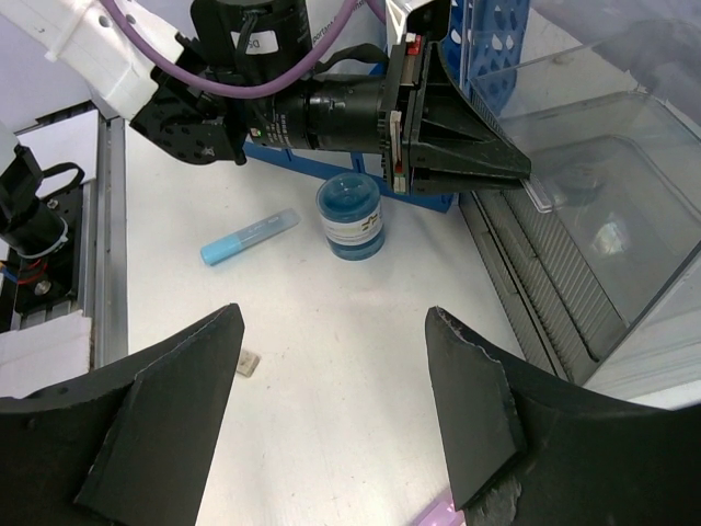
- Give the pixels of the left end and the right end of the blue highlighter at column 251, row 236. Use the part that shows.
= column 202, row 259 and column 297, row 214
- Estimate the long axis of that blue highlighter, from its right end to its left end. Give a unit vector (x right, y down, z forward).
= x=-0.86, y=0.44, z=-0.24
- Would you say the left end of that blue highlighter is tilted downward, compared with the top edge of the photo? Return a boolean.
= True
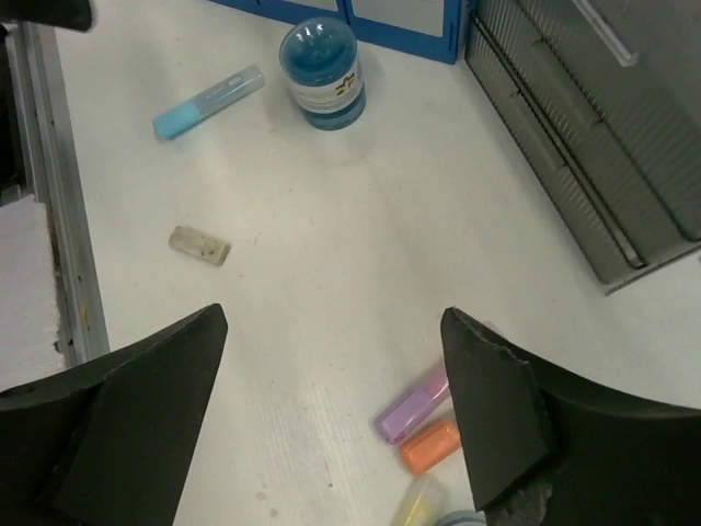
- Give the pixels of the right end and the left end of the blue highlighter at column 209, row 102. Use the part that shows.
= column 261, row 73 and column 156, row 132
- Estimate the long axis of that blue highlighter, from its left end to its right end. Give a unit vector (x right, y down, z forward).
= x=0.86, y=-0.51, z=0.06
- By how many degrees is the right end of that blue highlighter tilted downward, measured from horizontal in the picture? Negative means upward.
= -30
